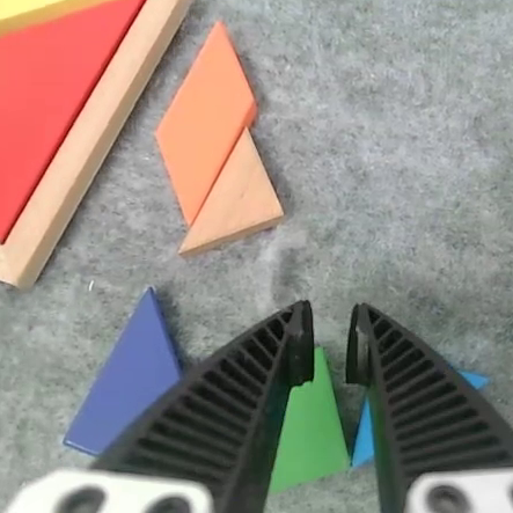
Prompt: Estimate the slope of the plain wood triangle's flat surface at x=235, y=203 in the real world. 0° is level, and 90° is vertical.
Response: 1°

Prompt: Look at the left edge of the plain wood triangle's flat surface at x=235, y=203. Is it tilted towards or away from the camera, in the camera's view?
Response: away

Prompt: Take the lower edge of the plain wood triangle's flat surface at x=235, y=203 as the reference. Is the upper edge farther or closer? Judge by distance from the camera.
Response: farther

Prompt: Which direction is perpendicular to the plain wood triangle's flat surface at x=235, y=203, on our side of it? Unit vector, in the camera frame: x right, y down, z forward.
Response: [-0.11, -0.21, -0.97]

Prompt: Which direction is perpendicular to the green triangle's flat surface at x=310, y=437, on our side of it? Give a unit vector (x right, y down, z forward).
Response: [-0.04, -0.19, -0.98]

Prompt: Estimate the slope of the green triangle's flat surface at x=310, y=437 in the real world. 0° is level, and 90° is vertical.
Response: 4°

